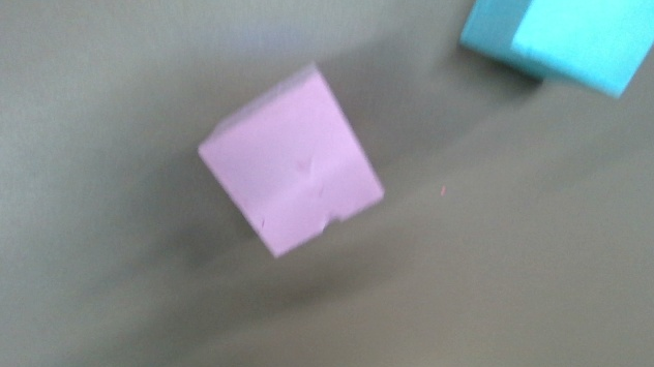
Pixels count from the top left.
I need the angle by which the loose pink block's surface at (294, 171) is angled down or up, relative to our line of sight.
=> Down by 18°.
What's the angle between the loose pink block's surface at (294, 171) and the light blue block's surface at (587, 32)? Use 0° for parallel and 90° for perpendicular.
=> 1°.
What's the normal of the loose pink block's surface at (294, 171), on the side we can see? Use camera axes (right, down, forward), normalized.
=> (0.06, 0.34, -0.94)
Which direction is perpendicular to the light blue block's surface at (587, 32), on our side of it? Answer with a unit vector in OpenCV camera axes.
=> (0.07, 0.36, -0.93)
